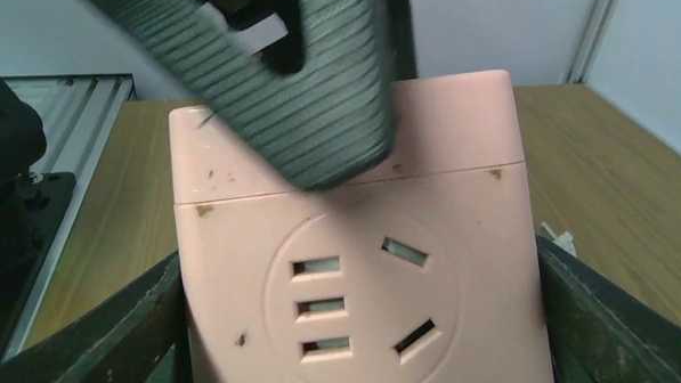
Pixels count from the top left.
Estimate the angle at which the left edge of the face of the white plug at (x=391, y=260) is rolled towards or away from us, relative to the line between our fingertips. 2° towards
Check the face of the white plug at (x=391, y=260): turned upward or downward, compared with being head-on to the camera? Down
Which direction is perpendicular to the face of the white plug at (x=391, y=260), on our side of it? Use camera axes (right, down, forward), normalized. (-0.03, 0.14, -0.99)
